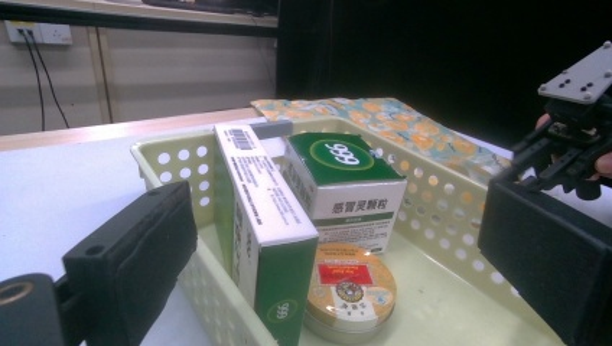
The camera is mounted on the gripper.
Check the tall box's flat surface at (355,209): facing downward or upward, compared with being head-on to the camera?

downward

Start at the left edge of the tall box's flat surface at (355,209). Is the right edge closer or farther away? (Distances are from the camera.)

farther away

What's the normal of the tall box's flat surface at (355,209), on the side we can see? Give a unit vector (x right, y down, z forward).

x=0.31, y=0.49, z=-0.82

